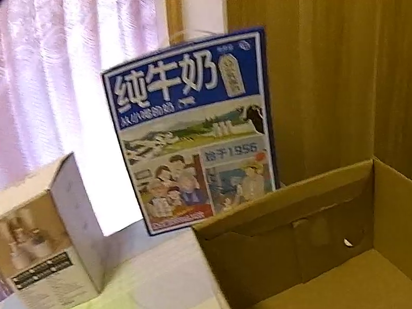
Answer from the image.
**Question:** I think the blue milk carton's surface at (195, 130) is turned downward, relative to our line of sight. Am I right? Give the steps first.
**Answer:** Normal (right, down, forward): x=-0.12, y=0.38, z=-0.92
Result: yes

